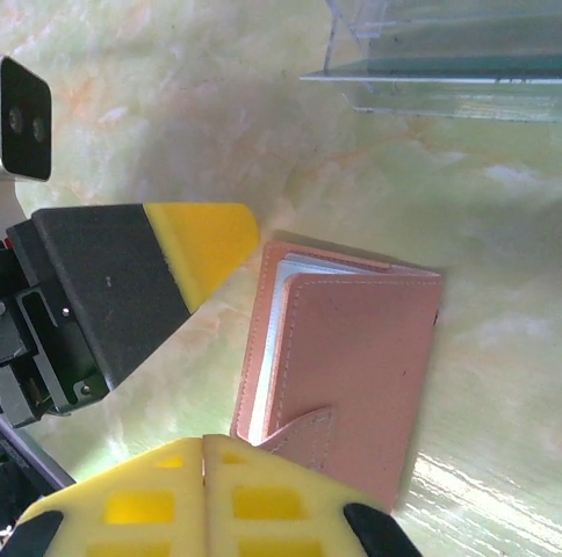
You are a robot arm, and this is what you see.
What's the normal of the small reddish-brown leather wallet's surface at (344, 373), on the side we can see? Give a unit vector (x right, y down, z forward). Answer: x=0.75, y=0.17, z=-0.64
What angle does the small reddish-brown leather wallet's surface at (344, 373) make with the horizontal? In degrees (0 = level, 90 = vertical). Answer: 81°
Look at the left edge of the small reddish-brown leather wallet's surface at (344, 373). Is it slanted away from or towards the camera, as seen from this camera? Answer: towards
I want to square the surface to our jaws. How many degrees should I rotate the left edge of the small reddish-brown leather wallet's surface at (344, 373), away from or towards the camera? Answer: turn it away from the camera by 38°
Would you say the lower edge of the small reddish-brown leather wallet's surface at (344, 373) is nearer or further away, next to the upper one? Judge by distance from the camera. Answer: further away
